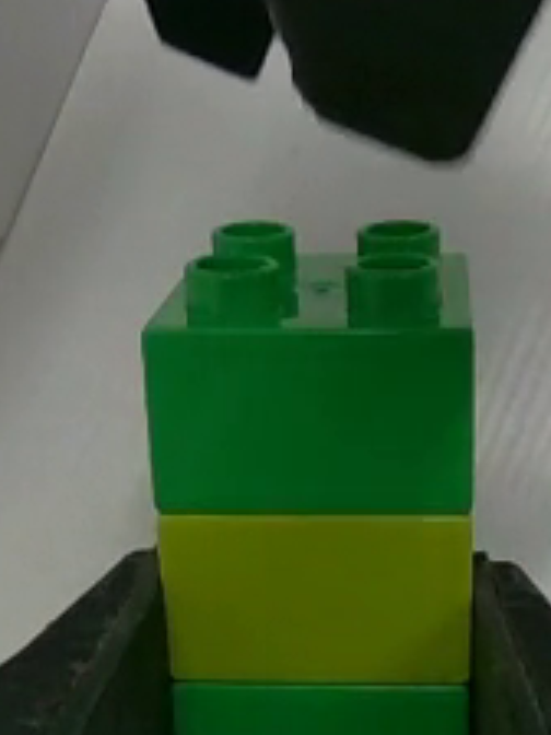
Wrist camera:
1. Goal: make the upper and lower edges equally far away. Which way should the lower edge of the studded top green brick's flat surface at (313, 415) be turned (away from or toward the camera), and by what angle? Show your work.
Normal (right, down, forward): (-0.12, 0.32, -0.94)
Result: turn it 21° toward the camera
